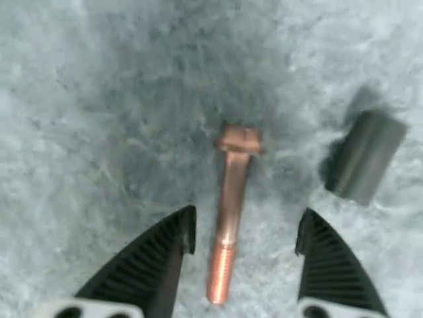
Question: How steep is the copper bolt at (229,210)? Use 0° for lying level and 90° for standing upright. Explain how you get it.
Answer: Ends: upper (240,126); lower (218,304)
Axis, lower to upper (right, down, forward): (0.11, -0.98, -0.16)
Up: (-0.06, 0.10, -0.99)
Result: 3 degrees

